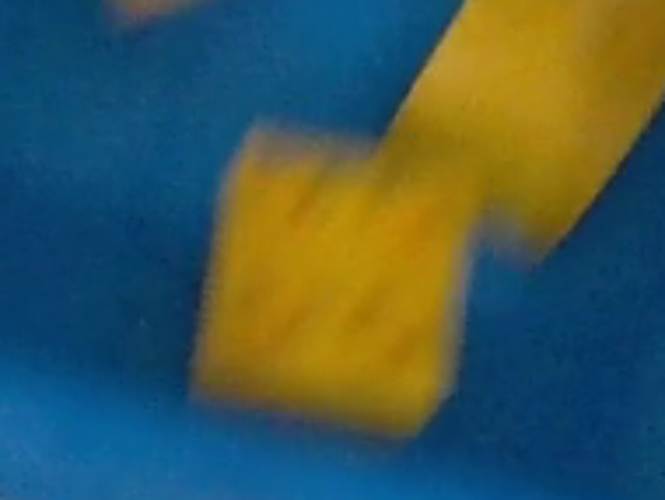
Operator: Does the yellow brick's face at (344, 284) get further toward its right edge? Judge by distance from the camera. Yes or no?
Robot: Yes
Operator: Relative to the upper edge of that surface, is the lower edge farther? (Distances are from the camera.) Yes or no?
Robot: No
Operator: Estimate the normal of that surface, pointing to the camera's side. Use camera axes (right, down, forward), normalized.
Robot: [0.16, -0.36, -0.92]
